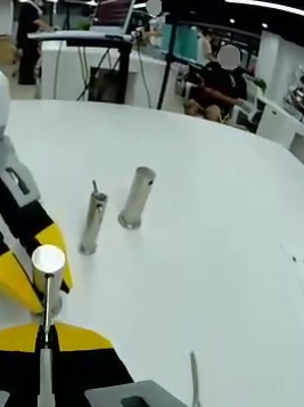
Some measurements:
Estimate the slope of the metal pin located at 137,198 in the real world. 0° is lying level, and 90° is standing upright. 89 deg
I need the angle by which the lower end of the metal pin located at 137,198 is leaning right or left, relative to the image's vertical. Left by 19 deg
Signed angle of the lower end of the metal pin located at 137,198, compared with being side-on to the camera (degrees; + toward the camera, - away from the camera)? -36
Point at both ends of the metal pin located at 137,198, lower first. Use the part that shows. 126,228 and 147,167
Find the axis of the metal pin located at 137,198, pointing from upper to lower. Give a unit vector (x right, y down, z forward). (-0.31, 0.75, 0.58)
